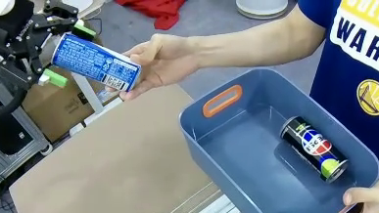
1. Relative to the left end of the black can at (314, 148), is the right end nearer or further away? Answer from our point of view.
Nearer.
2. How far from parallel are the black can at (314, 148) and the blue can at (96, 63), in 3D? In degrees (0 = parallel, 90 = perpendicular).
51 deg.
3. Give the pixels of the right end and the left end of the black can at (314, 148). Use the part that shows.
(341, 174) and (286, 122)
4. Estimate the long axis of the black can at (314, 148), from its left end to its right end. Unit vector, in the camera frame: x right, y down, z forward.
x=0.59, y=0.59, z=-0.56
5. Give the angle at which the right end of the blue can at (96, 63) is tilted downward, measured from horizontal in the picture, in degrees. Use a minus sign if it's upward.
22
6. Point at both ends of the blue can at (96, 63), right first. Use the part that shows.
(137, 80) and (56, 47)
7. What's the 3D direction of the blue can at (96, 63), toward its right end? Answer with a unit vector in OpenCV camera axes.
x=0.87, y=0.43, z=0.24
